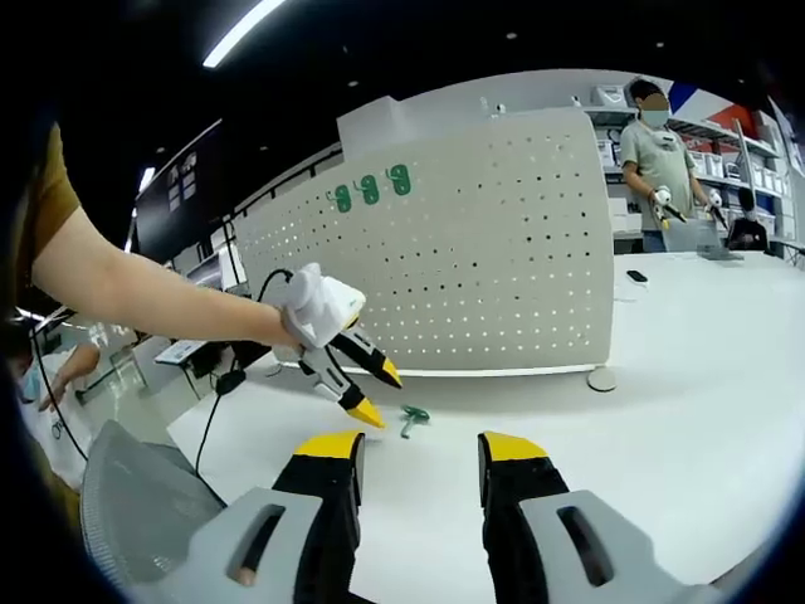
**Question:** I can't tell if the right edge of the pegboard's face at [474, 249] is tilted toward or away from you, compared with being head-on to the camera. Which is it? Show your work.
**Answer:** Normal (right, down, forward): [-0.40, 0.35, -0.85]
Result: toward

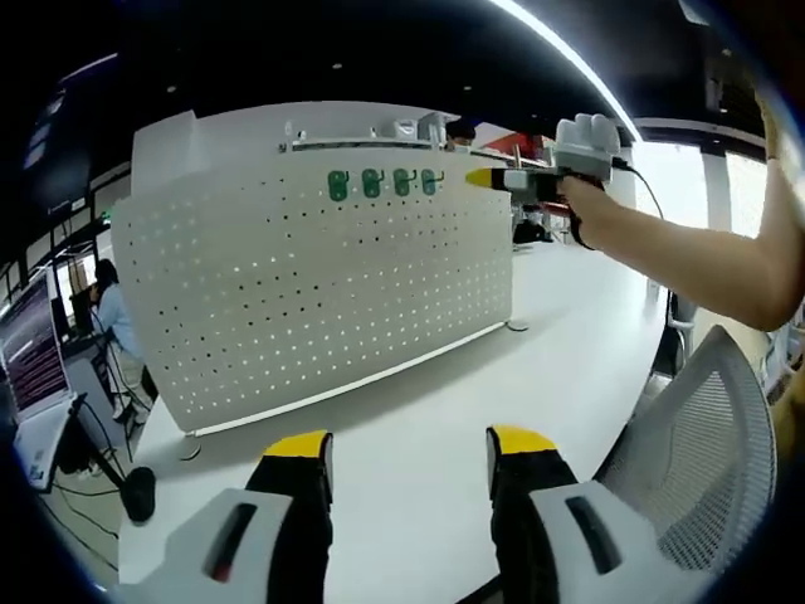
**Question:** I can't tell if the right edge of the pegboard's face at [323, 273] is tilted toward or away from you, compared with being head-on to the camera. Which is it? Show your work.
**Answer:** Normal (right, down, forward): [0.50, 0.23, -0.84]
Result: away

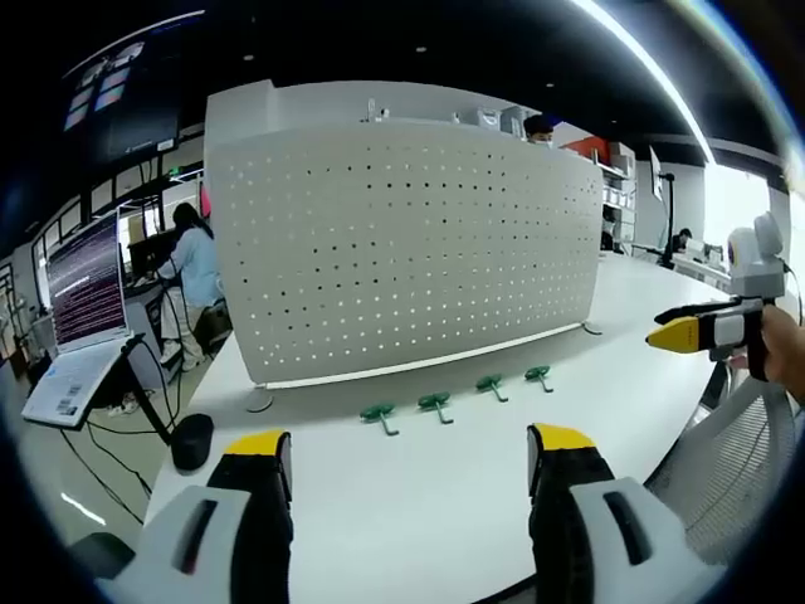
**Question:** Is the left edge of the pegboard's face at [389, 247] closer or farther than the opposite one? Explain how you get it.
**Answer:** Normal (right, down, forward): [0.26, 0.33, -0.91]
Result: closer

